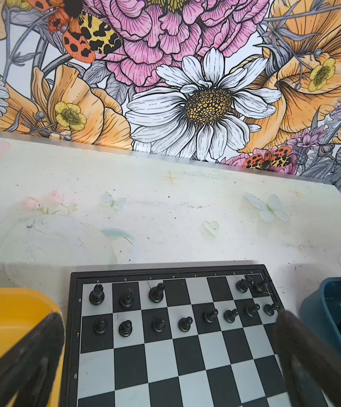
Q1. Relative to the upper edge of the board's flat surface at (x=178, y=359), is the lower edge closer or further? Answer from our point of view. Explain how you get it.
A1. Normal (right, down, forward): [0.31, -0.64, -0.70]
Result: Closer.

